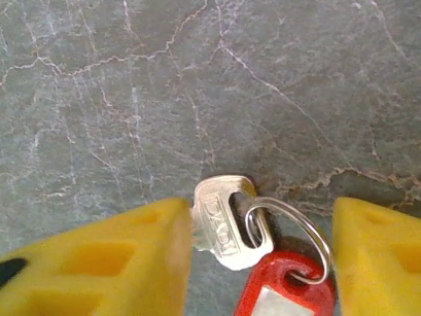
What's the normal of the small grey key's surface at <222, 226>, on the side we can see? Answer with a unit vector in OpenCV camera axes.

(-0.53, 0.32, -0.79)

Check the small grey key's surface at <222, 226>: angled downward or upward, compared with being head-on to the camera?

down

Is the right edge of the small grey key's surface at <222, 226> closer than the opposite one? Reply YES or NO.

YES

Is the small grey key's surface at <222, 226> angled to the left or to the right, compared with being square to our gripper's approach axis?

left

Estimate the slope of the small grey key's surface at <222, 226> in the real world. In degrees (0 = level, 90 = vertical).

1 deg

